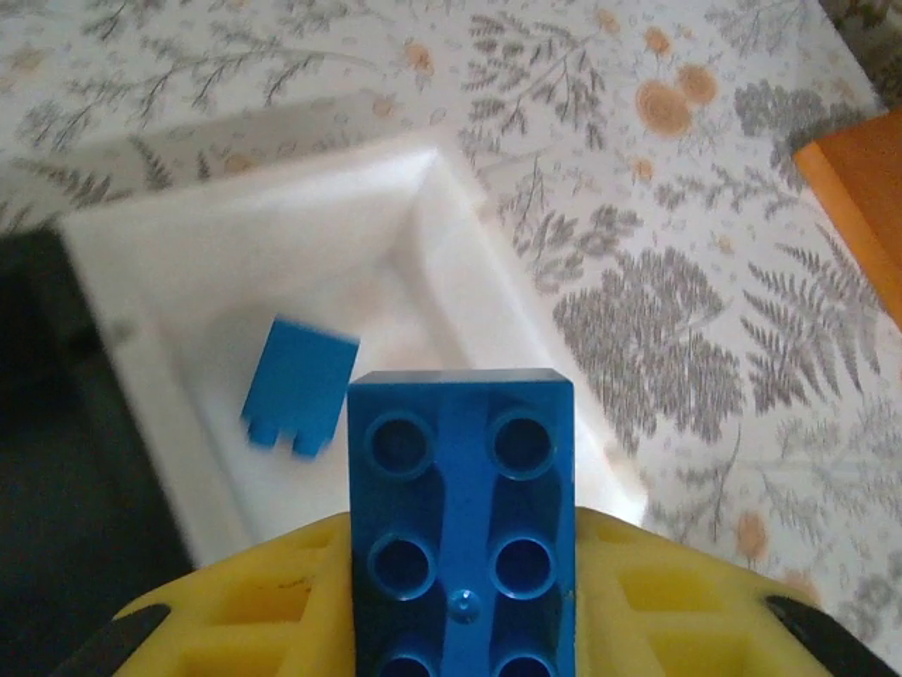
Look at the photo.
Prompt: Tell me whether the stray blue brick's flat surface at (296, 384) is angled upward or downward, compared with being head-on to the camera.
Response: Upward.

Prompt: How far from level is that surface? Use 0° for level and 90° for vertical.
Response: 4°.

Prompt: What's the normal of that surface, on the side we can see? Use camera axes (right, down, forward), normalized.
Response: [0.35, -0.33, -0.88]

